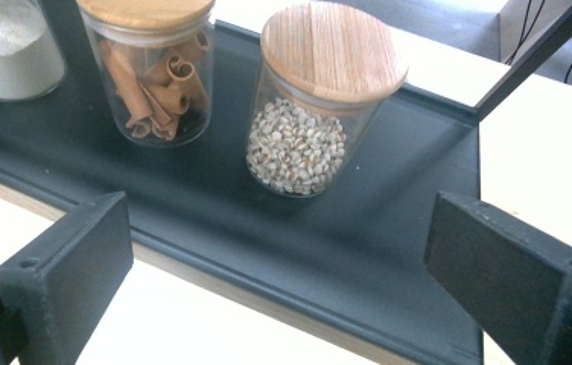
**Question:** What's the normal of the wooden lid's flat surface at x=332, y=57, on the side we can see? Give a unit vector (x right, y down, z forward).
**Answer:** x=0.21, y=-0.52, z=-0.83

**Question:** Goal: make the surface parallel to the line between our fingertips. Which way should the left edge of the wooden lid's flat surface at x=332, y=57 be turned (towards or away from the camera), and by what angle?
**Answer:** Turn it away from the camera by 6 deg

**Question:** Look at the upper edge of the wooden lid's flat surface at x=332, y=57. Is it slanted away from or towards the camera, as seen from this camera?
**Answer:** Away from the camera

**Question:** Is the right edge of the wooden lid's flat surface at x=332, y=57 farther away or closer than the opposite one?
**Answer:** Farther away

